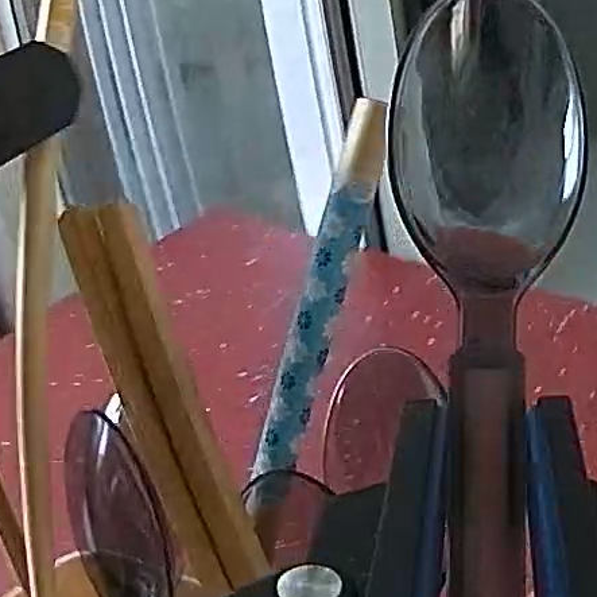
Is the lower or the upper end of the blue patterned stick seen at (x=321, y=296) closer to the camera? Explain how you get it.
Ends: upper (x=382, y=103); lower (x=266, y=489)
Axis, lower to upper (right, down, forward): x=0.28, y=-0.94, z=-0.19
Result: The upper end.
